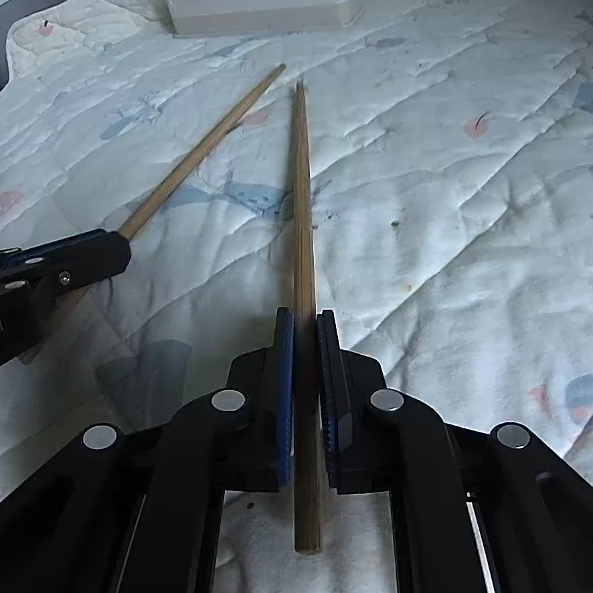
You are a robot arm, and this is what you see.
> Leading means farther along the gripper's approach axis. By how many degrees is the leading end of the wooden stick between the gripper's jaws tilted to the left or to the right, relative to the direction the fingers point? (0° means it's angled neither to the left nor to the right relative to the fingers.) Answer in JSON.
{"direction": "left", "degrees": 1}
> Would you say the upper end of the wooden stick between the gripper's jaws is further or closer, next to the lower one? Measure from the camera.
further
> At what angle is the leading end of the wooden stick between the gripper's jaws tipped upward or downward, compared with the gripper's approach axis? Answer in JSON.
{"direction": "up", "degrees": 29}
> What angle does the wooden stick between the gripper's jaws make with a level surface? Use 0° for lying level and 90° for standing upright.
2°
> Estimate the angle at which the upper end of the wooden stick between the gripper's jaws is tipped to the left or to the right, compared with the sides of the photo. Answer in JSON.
{"direction": "left", "degrees": 1}
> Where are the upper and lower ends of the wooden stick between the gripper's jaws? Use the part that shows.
(299, 83) and (310, 553)
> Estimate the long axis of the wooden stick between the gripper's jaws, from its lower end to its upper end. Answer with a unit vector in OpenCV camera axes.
(-0.01, -0.81, 0.58)
